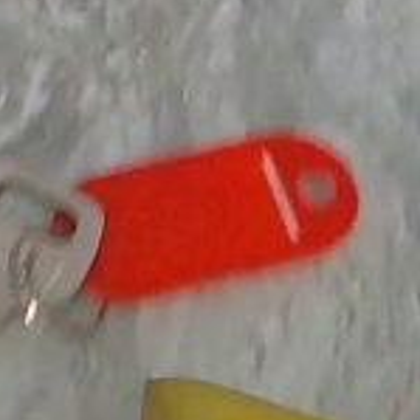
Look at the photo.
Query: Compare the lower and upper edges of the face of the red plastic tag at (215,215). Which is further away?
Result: Upper.
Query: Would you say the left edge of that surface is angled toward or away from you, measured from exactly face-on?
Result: Toward.
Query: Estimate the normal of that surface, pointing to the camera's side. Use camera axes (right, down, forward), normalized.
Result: x=0.15, y=-0.34, z=-0.93
